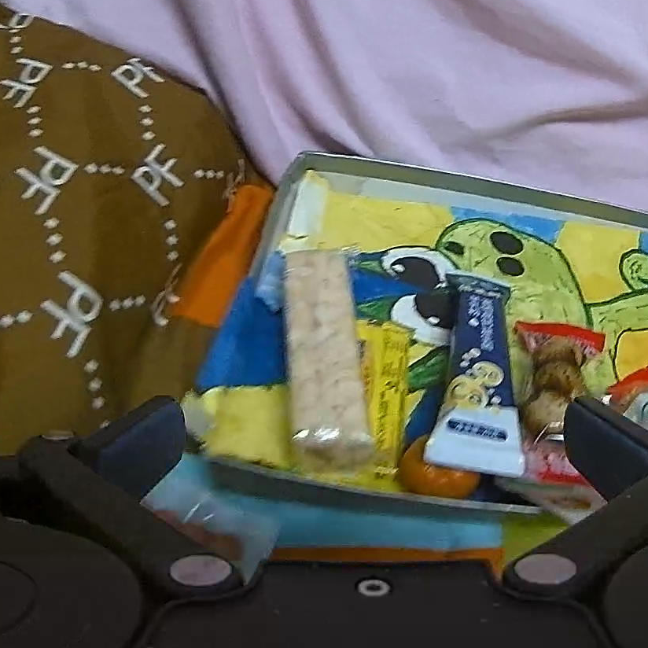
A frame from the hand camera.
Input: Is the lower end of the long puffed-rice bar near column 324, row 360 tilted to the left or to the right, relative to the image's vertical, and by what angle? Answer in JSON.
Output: {"direction": "right", "degrees": 7}
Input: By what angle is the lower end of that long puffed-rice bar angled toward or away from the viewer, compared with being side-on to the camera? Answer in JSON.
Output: {"direction": "toward", "degrees": 40}
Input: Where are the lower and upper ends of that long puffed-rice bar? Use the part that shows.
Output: column 339, row 471 and column 311, row 249
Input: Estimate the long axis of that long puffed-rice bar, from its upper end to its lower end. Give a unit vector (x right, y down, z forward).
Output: (0.09, 0.73, -0.67)
